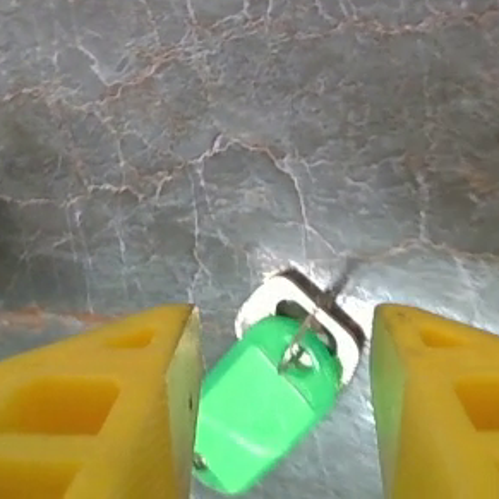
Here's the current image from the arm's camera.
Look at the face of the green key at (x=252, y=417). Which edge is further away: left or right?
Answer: Left
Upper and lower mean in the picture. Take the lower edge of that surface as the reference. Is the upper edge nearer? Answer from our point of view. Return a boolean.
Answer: True
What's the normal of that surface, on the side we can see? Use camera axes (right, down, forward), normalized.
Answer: [-0.48, 0.33, -0.81]
